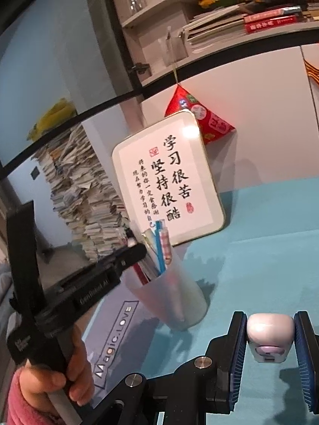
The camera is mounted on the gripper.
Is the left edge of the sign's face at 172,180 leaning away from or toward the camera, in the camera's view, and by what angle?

22° away

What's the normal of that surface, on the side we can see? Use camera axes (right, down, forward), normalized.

[-0.43, 0.13, -0.90]

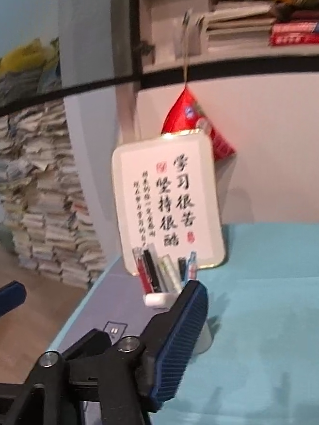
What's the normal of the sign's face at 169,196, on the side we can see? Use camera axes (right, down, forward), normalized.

[-0.24, 0.02, -0.97]

